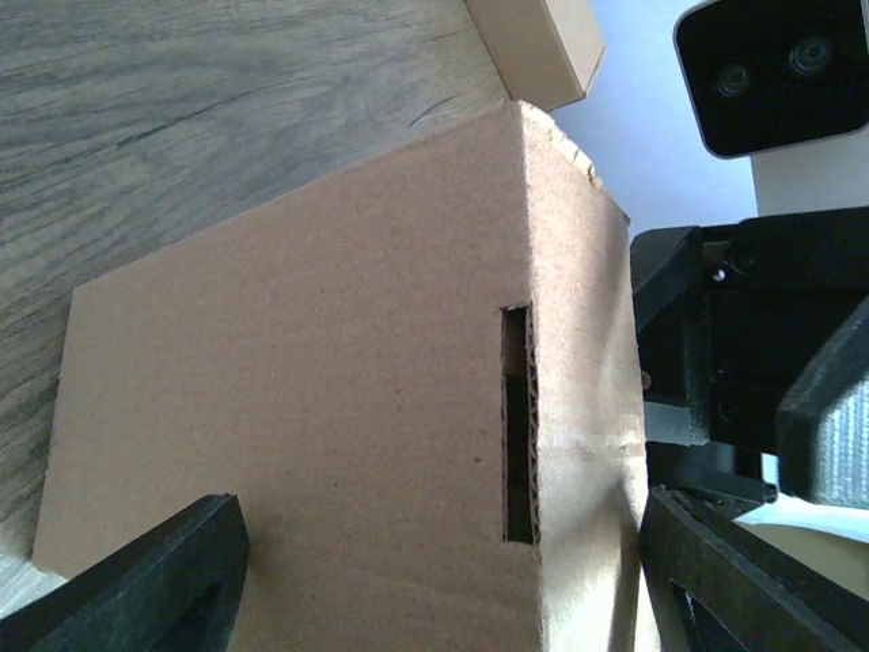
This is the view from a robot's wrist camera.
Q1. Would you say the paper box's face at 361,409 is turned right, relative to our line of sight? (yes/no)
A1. No.

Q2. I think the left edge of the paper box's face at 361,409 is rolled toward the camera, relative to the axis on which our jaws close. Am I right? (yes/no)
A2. No.

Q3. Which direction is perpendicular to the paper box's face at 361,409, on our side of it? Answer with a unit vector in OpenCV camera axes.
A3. (-0.62, -0.16, -0.77)

